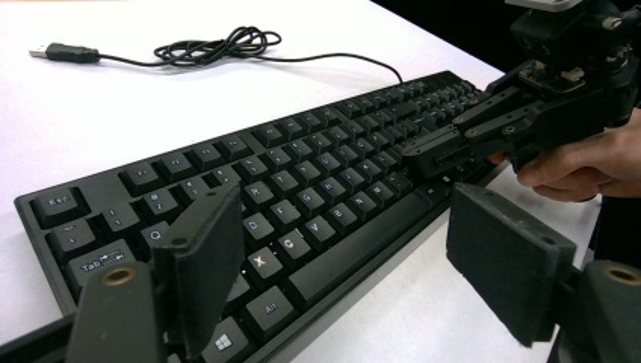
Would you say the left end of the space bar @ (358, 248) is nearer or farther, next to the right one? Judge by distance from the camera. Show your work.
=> Ends: left (291, 299); right (424, 197)
Axis, right to left (right, down, forward): (-0.70, 0.36, -0.62)
Result: nearer
